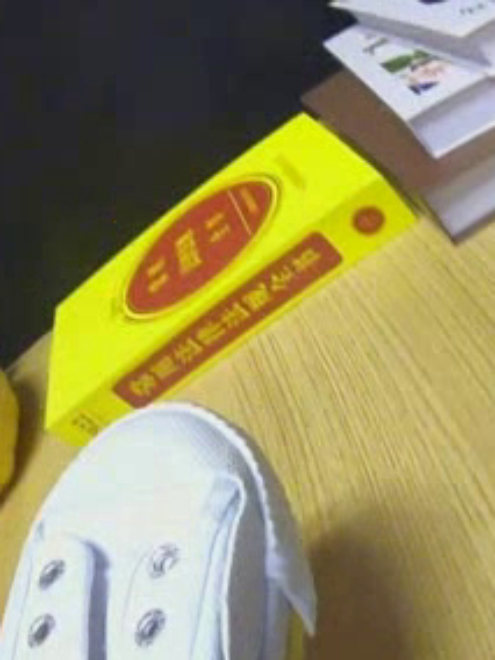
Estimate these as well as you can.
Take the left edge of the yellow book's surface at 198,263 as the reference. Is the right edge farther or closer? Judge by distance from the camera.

Closer

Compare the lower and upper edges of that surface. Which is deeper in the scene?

The upper edge

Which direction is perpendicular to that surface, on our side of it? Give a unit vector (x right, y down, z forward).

[-0.62, -0.62, -0.48]

